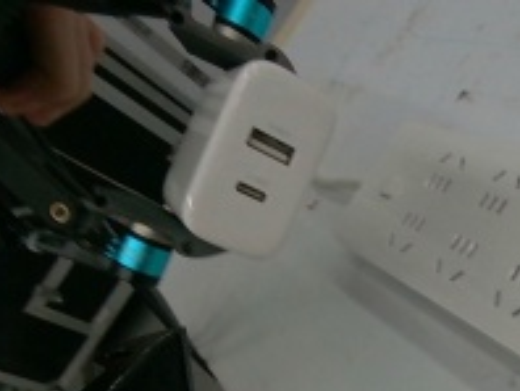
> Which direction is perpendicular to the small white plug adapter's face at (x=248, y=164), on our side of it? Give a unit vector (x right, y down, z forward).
[0.13, 0.07, -0.99]
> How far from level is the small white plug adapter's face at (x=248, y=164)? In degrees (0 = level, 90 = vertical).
72°.
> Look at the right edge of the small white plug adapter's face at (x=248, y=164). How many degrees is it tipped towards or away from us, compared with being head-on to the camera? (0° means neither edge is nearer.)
Away by 6°.
